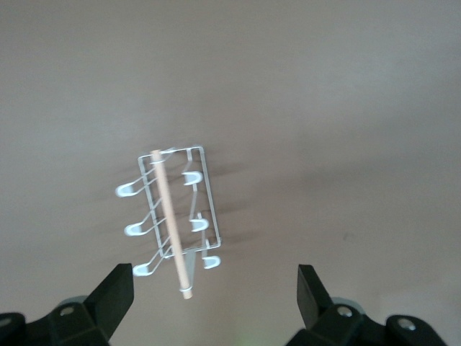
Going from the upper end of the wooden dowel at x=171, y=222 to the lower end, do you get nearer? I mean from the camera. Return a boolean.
false
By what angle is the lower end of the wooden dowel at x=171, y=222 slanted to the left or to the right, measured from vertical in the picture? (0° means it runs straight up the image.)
13 degrees right
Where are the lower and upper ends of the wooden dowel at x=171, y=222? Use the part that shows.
x=188, y=298 and x=155, y=150
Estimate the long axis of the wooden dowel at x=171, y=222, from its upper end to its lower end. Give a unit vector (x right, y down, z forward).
[0.17, 0.97, 0.17]
